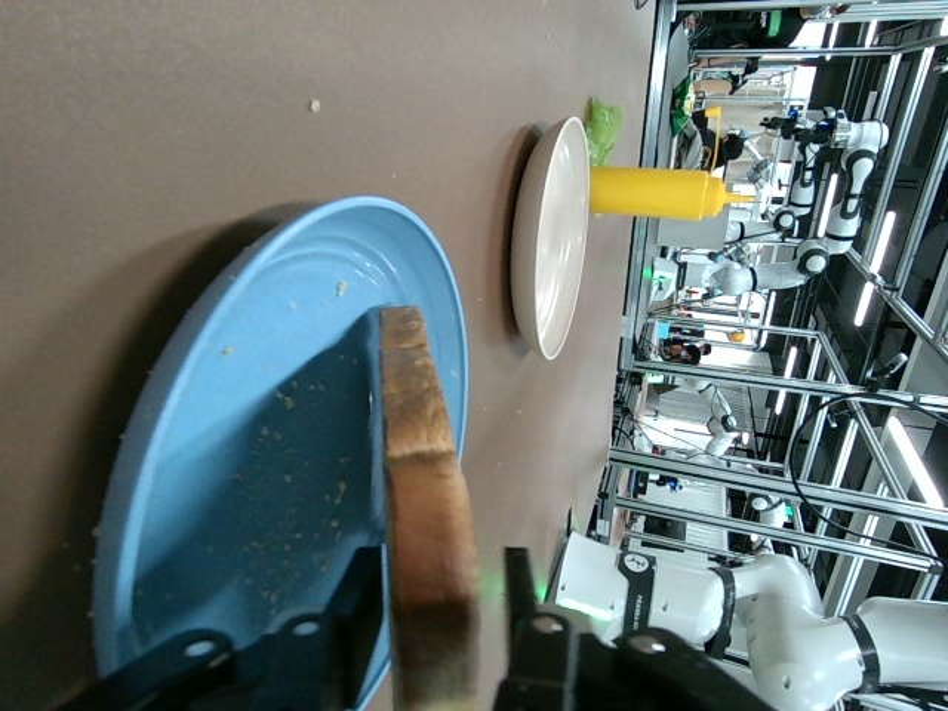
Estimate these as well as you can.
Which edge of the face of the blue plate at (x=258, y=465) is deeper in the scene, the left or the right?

right

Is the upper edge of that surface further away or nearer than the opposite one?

nearer

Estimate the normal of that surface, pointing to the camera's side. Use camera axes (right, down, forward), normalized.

x=0.94, y=0.14, z=-0.31

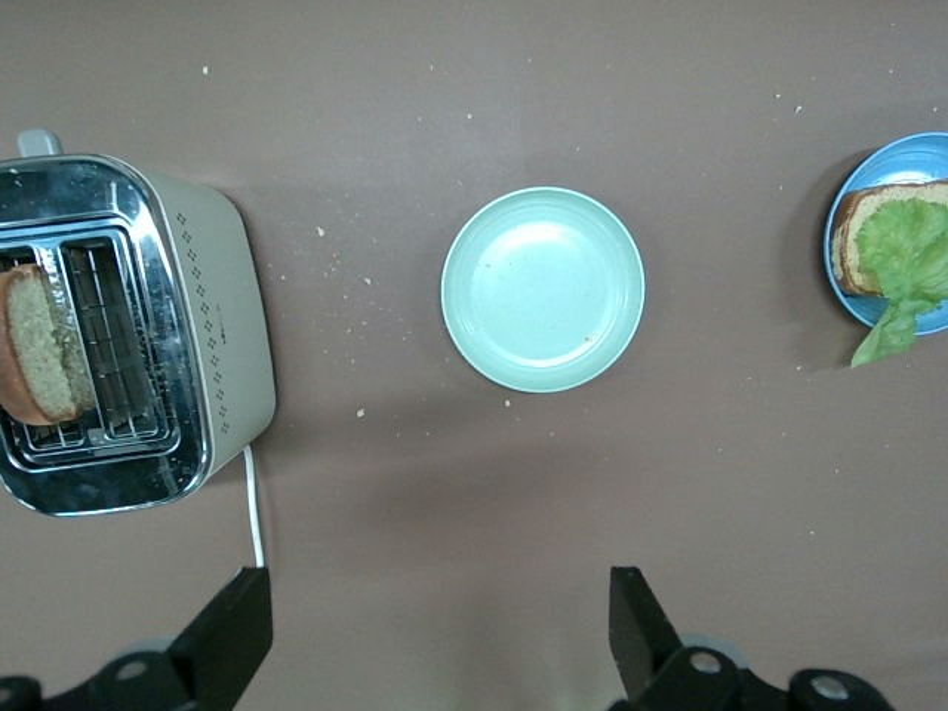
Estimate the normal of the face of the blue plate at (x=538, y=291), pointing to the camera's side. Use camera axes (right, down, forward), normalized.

x=0.03, y=0.17, z=-0.98

